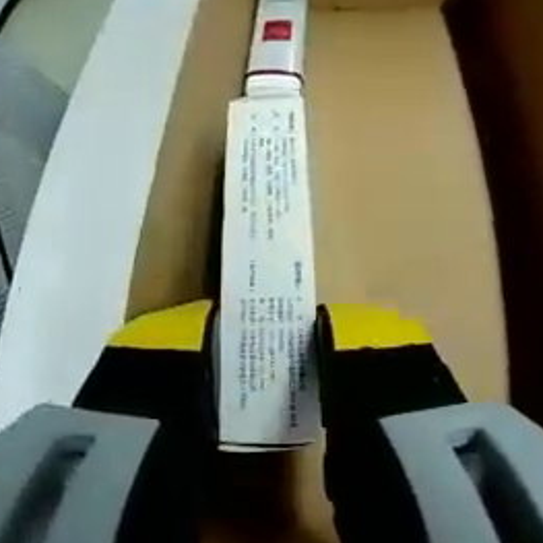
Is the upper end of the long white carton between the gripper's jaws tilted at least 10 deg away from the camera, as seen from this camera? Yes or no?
yes
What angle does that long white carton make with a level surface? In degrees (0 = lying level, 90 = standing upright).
1 deg
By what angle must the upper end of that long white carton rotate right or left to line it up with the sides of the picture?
0 deg
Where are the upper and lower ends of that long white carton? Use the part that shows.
(267, 95) and (270, 449)
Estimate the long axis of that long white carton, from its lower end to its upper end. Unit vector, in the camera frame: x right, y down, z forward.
(-0.01, -0.96, 0.30)
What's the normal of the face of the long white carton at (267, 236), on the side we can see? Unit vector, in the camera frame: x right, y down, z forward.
(-0.07, -0.28, -0.96)
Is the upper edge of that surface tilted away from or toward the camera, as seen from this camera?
away from the camera
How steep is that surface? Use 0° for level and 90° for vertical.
3 deg
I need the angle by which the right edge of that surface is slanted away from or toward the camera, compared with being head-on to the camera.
toward the camera by 5 deg
